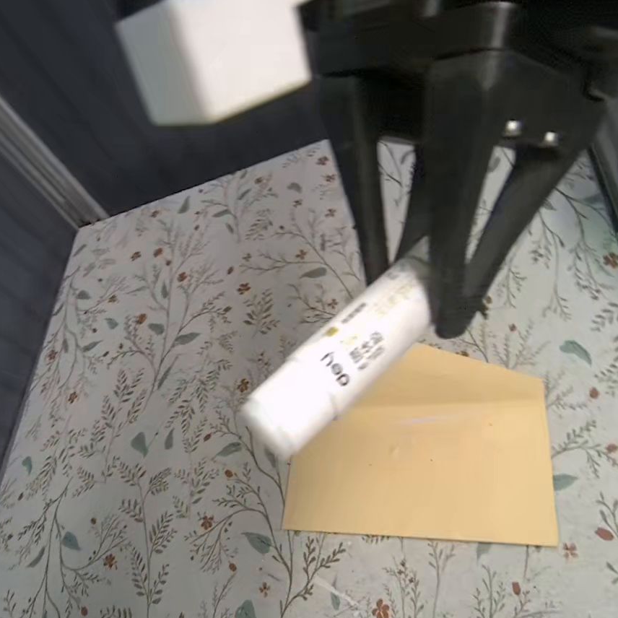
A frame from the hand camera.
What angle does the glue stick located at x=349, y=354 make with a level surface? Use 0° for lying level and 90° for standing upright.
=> 11°
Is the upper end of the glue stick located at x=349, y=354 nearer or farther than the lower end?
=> farther
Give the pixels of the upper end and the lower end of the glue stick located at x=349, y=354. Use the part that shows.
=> x=441, y=261 and x=262, y=441
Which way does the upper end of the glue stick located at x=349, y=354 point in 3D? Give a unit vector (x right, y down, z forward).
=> (0.70, -0.60, 0.38)
